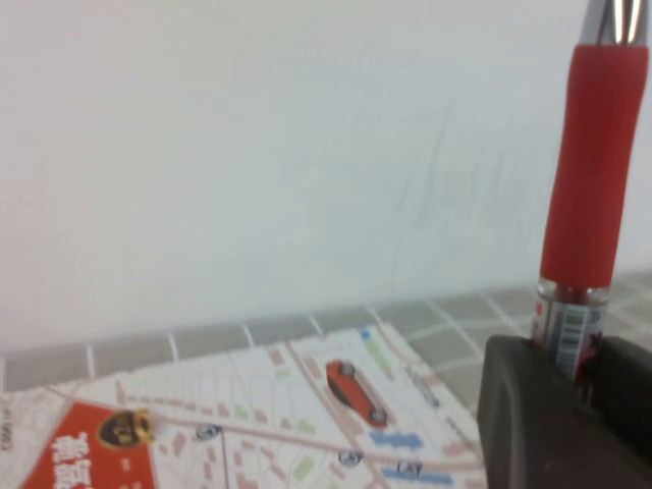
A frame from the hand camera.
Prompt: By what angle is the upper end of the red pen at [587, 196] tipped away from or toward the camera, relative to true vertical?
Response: Away from the camera by 4 degrees.

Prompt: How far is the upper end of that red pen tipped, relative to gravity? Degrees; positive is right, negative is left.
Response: -6

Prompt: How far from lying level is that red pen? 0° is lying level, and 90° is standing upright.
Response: 83 degrees.

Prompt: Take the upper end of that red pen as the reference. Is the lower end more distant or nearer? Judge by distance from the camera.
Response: More distant.

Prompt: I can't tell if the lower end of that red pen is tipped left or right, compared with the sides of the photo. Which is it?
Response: Left.

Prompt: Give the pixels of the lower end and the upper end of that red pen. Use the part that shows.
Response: [558, 377] and [619, 0]

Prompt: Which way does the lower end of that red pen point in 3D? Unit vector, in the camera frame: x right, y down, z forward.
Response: [-0.04, 0.96, 0.28]

